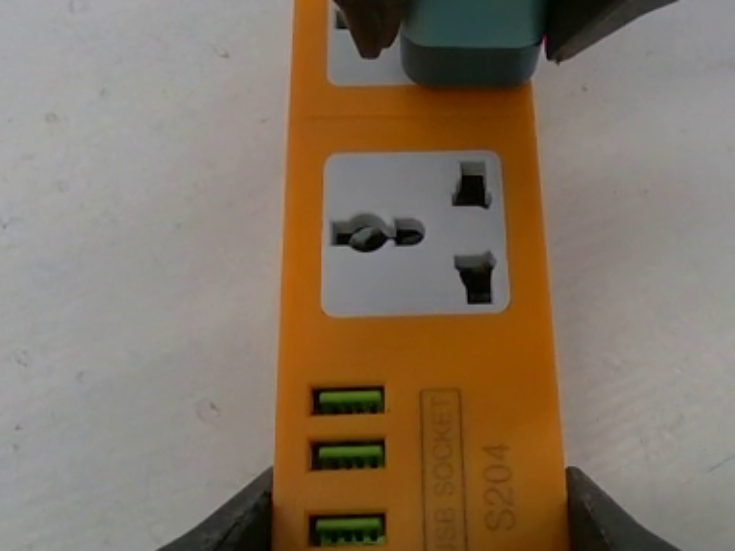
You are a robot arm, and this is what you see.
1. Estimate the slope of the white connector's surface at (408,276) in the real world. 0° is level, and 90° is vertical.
3°
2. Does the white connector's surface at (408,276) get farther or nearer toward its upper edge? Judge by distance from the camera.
Farther
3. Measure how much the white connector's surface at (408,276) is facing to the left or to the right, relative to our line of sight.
Left by 3°
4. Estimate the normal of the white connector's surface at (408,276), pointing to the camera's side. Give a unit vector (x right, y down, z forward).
(-0.09, -0.43, -0.90)
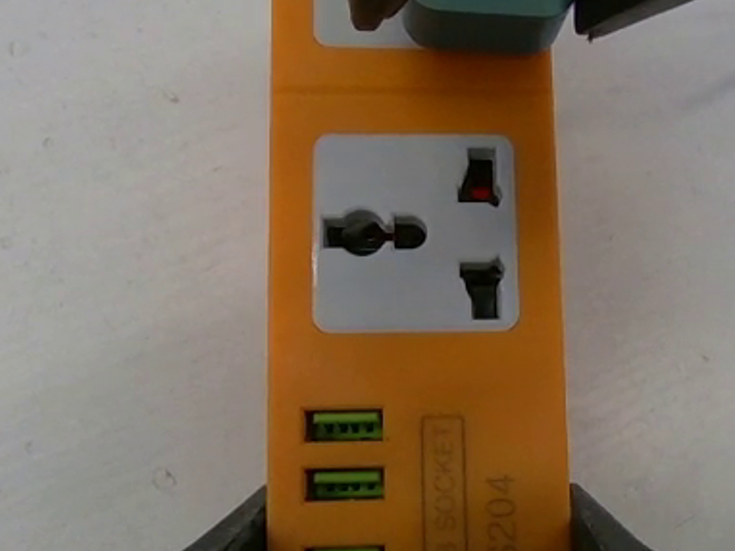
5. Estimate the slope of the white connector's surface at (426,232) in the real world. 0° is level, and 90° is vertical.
14°
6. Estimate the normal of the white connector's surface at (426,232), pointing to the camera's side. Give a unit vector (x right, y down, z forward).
(-0.06, -0.22, -0.97)
